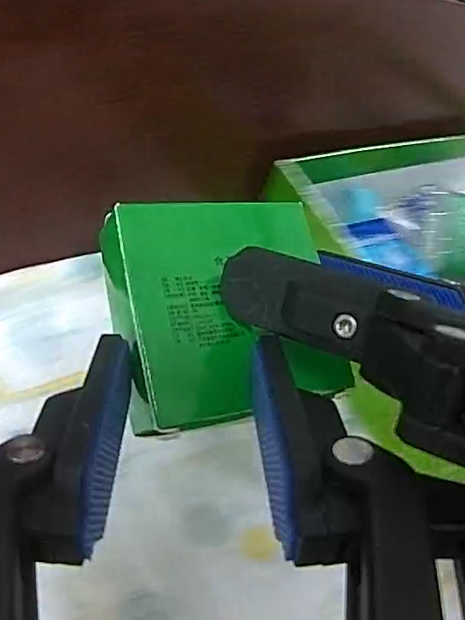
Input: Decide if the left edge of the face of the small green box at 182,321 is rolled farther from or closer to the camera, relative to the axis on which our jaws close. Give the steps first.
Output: Normal (right, down, forward): x=0.39, y=-0.20, z=-0.90
Line between the fingertips: x=1.00, y=0.00, z=0.08
Result: closer
